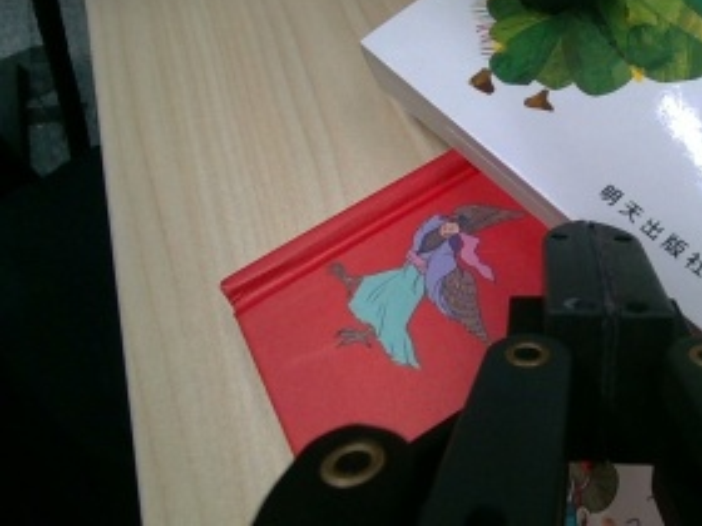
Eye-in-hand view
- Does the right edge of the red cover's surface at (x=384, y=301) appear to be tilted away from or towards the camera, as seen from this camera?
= towards
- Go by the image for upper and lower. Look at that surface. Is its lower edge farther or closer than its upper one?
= closer
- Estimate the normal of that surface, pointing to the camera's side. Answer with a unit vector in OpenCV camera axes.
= x=-0.34, y=-0.39, z=-0.85
